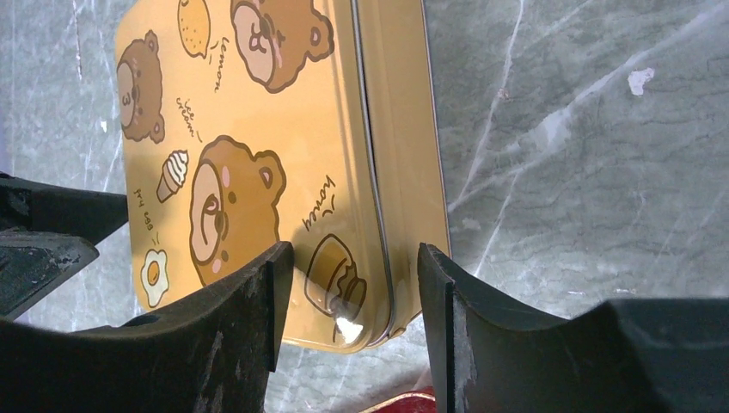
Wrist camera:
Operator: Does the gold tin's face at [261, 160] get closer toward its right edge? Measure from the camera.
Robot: yes
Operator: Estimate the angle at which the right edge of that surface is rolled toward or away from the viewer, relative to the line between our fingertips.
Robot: 35 deg toward
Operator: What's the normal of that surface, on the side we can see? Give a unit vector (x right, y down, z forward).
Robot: x=-0.59, y=0.08, z=-0.81
